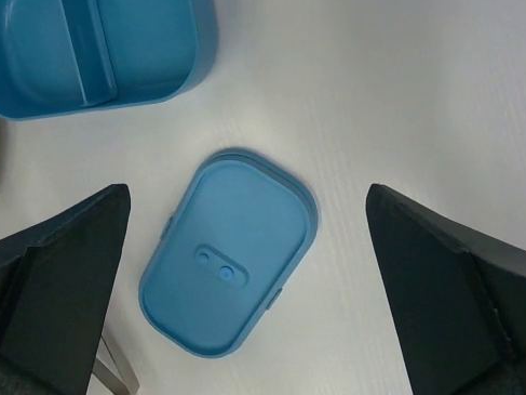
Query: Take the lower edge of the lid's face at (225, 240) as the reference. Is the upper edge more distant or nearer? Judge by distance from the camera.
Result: Nearer.
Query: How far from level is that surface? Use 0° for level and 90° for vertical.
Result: 1°.
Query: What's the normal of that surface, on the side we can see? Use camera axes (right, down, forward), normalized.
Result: [-0.26, 0.37, -0.89]
